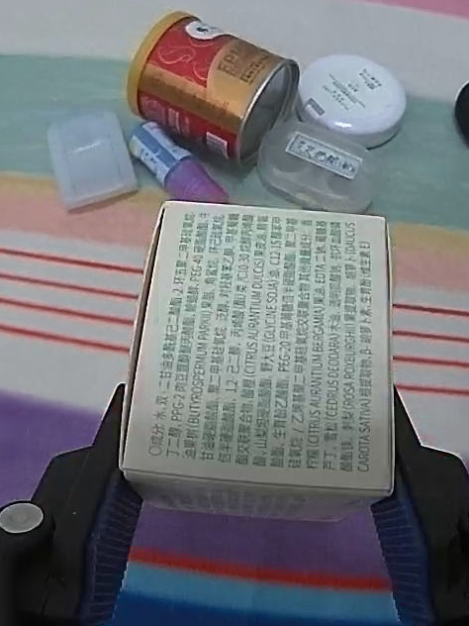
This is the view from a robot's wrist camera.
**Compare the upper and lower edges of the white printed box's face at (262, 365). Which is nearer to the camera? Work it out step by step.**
Normal (right, down, forward): x=0.00, y=-0.39, z=-0.92
Result: Lower

